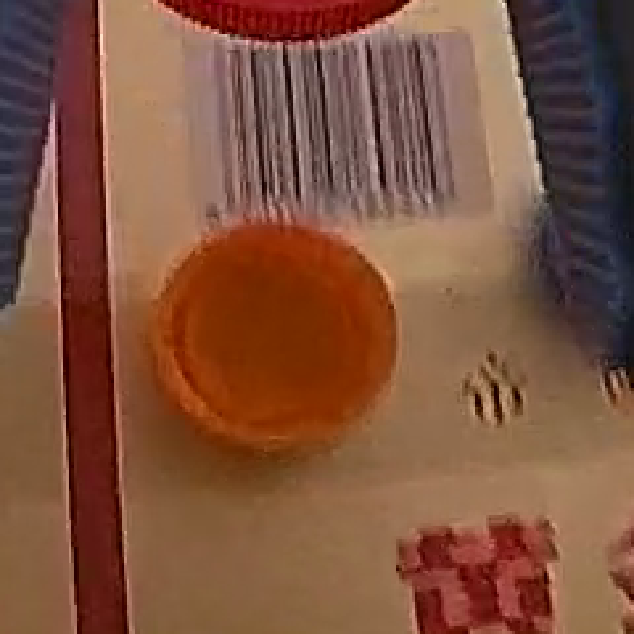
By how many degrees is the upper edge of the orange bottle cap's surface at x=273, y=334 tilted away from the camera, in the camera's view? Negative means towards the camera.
-5

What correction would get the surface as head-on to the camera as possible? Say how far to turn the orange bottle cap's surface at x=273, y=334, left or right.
turn it 4 degrees left

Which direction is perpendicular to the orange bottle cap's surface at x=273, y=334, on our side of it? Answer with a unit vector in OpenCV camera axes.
[0.09, 0.08, -0.99]

